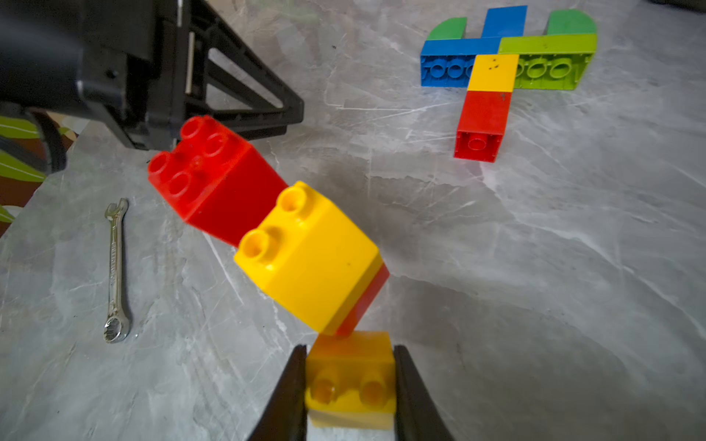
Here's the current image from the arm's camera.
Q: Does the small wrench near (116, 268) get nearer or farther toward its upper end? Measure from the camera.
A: Farther
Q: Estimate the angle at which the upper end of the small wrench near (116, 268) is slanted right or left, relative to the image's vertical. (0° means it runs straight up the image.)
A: 0°
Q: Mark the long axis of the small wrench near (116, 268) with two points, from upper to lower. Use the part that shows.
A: (116, 197) and (115, 342)
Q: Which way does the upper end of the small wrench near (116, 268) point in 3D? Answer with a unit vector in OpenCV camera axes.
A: (-0.50, -0.69, 0.52)
